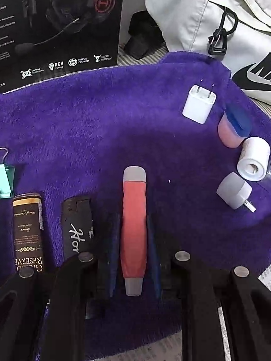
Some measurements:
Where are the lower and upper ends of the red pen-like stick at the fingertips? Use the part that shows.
(133, 296) and (134, 166)
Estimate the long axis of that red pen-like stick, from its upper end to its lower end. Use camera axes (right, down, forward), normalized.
x=0.00, y=0.88, z=-0.48
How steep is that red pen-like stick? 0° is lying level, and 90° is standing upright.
1°.
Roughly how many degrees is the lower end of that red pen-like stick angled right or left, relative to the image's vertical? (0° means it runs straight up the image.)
0°.
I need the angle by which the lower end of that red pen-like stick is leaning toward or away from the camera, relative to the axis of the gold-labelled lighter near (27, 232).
0°.
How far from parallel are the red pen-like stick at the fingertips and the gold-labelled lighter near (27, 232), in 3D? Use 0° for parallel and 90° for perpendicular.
16°.
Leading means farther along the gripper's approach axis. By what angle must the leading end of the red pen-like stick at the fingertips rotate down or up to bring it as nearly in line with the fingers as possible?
Turn it down by 43°.
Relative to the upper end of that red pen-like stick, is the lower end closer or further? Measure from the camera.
Closer.
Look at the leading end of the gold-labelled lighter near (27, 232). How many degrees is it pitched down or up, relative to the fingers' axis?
Up by 43°.
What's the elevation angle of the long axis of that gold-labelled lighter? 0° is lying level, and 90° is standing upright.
1°.
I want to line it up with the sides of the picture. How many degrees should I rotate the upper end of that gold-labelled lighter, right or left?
Turn it right by 4°.
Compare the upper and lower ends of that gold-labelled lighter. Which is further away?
Upper.
